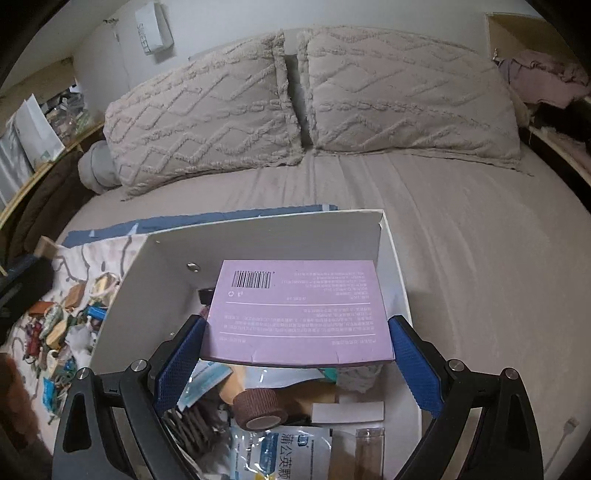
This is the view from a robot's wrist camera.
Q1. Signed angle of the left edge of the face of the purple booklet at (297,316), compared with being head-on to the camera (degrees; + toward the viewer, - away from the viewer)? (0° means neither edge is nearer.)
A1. -1

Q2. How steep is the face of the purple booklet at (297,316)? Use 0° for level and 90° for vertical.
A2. 9°

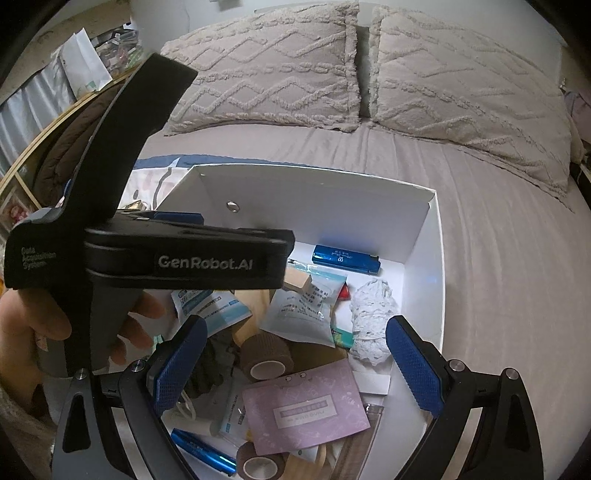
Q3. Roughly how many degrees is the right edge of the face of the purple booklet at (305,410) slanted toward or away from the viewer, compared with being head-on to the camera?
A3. toward by 6°

